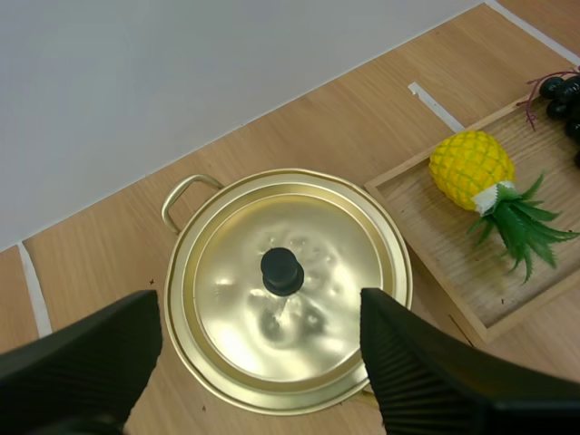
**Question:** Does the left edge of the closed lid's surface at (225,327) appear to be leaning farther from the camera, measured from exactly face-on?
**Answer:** Yes.

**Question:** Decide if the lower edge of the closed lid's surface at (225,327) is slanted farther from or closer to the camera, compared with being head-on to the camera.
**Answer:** Closer.

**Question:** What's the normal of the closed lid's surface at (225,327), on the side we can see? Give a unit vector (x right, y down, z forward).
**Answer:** x=-0.14, y=-0.43, z=-0.89

